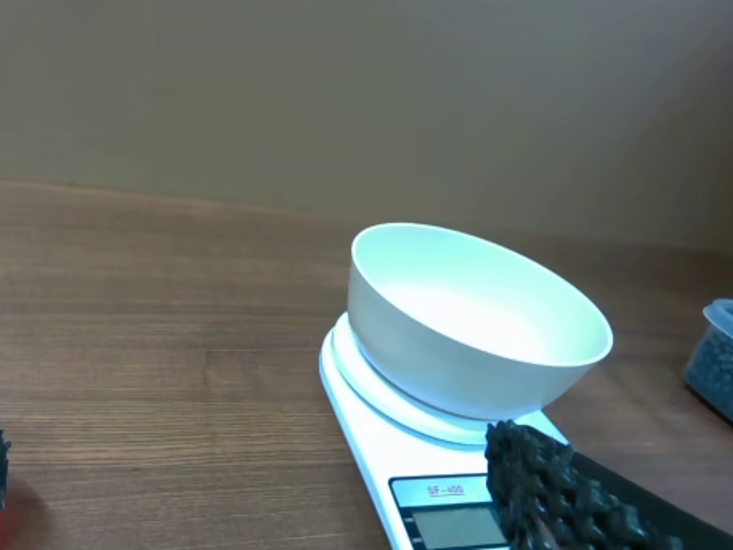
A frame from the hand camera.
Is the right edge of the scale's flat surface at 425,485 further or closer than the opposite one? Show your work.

Normal (right, down, forward): x=0.30, y=-0.81, z=-0.51
Result: further

